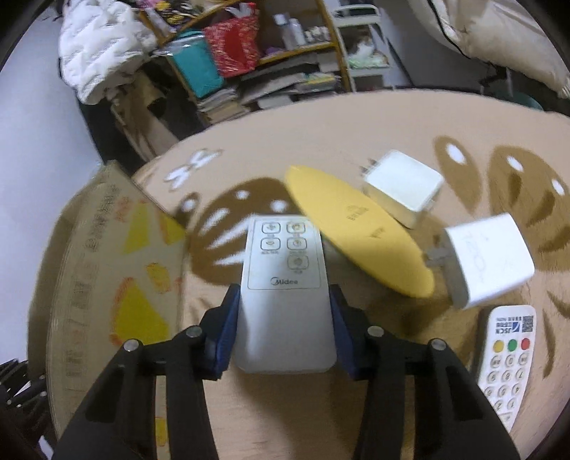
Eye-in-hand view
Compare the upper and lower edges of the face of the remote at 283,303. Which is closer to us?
lower
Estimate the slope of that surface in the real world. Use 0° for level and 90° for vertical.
24 degrees
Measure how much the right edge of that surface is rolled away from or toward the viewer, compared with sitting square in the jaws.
3 degrees away
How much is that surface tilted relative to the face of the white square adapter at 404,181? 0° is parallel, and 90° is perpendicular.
26 degrees
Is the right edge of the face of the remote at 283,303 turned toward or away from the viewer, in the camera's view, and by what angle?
3 degrees away
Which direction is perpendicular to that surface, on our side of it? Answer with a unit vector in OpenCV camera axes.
[0.06, -0.67, -0.74]
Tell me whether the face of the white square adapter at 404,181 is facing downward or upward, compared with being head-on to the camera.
up
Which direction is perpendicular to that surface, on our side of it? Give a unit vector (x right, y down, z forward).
[-0.36, -0.51, -0.78]
